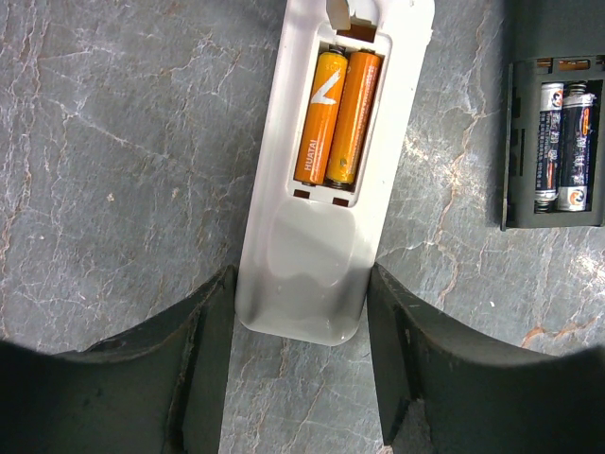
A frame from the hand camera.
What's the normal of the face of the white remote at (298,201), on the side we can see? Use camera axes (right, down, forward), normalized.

(-0.04, 0.17, -0.99)

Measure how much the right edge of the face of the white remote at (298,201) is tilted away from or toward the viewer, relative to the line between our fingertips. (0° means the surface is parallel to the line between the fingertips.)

1 degree toward the viewer

